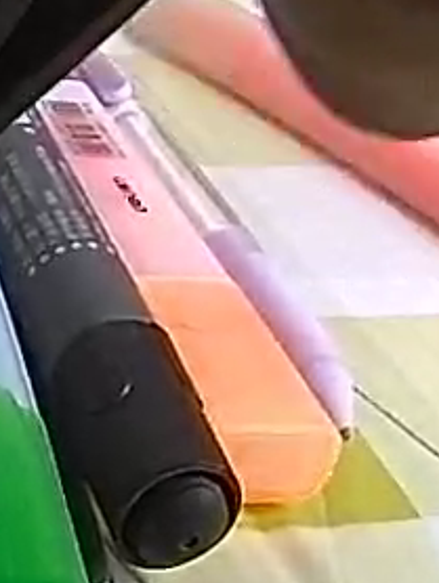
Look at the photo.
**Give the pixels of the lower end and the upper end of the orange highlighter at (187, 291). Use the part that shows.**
(314, 494) and (50, 93)

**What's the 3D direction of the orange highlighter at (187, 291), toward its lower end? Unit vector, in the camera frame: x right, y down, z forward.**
(0.40, 0.54, -0.74)

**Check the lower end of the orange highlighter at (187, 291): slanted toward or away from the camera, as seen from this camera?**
toward

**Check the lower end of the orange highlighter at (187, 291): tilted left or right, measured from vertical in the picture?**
right

